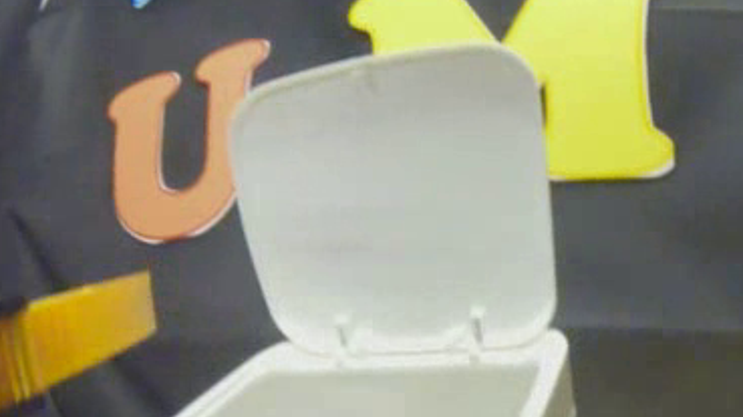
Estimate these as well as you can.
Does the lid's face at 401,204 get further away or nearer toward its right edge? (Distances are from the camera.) Nearer.
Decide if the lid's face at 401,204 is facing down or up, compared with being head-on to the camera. Down.
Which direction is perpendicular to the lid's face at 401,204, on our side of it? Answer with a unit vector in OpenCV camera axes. x=-0.43, y=0.21, z=-0.88
